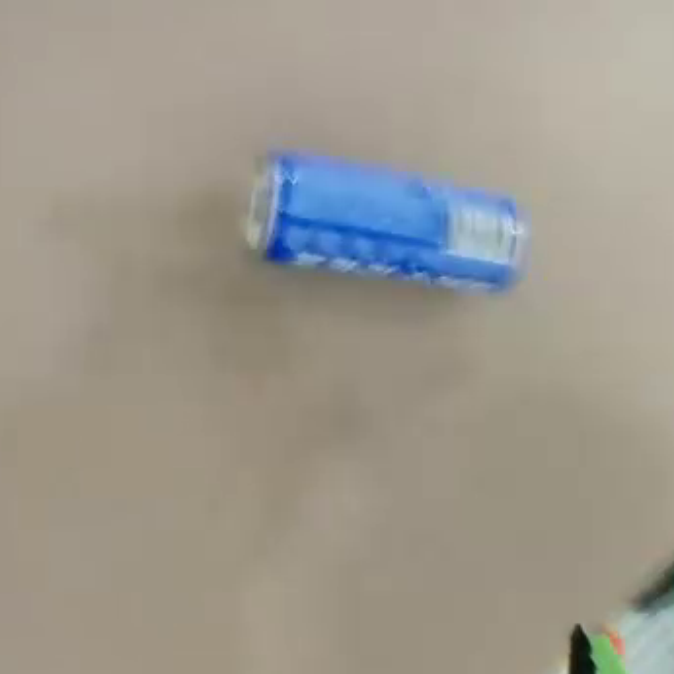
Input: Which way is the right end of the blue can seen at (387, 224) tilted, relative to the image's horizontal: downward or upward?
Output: Down
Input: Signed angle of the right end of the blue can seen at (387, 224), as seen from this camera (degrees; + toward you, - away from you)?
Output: -21
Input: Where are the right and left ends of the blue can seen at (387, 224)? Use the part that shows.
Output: (524, 256) and (249, 199)
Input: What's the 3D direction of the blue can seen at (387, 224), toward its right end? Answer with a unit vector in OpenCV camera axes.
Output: [0.94, 0.14, 0.30]
